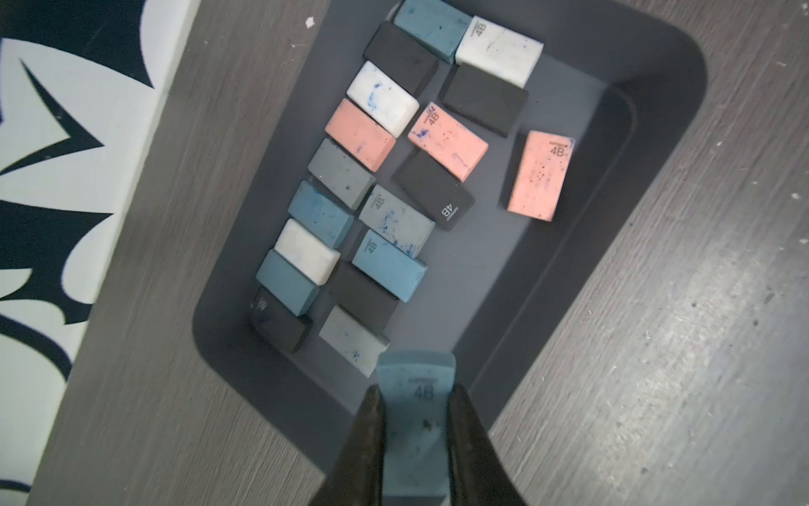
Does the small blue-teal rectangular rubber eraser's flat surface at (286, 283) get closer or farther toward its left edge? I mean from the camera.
Farther.
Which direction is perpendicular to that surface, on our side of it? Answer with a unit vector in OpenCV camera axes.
x=-0.27, y=0.04, z=-0.96
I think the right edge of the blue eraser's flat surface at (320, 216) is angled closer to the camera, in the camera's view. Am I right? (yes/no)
Yes.
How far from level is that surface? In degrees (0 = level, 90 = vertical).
2 deg.
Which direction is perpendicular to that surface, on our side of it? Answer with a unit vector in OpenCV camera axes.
x=-0.30, y=0.03, z=-0.95
